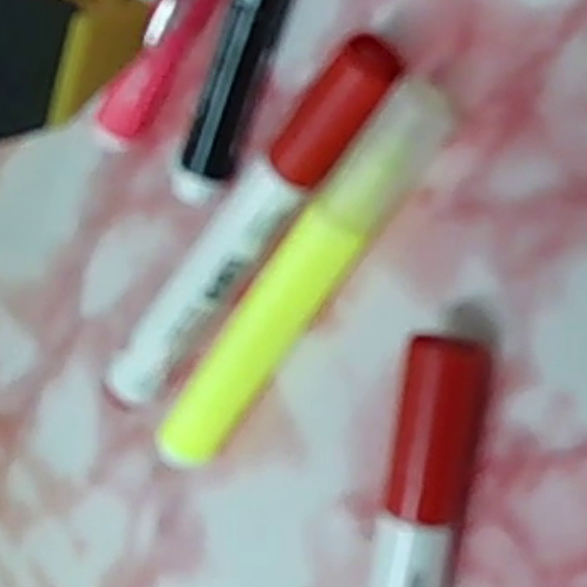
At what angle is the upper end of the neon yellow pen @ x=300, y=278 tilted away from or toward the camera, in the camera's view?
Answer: 37° toward the camera
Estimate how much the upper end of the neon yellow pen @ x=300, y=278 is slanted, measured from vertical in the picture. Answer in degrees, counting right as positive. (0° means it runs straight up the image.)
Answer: 36
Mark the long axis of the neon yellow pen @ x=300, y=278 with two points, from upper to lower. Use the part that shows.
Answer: x=437, y=92 and x=169, y=464
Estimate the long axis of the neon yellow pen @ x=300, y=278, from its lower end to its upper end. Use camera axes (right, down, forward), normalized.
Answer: [0.48, -0.65, -0.59]
